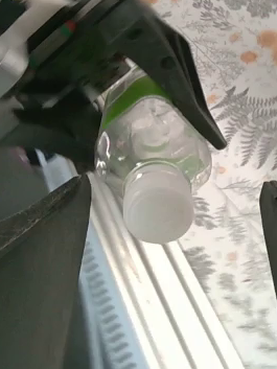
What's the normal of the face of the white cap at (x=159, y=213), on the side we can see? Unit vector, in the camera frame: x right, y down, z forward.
[-0.01, 0.44, -0.90]
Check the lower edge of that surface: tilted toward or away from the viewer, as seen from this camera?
away
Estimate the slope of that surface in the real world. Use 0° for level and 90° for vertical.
54°
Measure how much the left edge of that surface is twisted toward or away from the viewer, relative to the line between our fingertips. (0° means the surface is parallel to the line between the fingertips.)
toward by 5°
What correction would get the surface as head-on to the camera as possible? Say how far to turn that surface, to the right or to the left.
turn it left by 3°
